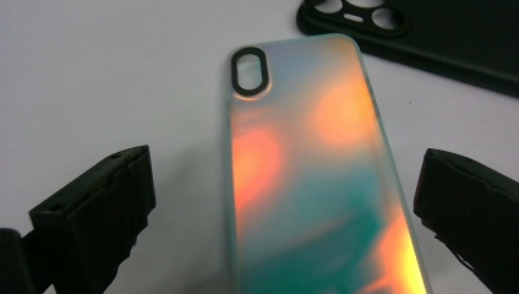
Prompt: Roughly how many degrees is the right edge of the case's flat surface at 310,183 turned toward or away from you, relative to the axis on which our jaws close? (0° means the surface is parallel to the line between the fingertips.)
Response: toward by 5 deg

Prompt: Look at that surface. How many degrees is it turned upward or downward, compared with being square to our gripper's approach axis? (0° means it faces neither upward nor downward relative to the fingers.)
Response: up by 40 deg

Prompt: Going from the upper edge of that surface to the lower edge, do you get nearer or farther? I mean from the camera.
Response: nearer

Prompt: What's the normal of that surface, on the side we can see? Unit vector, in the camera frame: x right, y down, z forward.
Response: [-0.08, -0.39, -0.92]

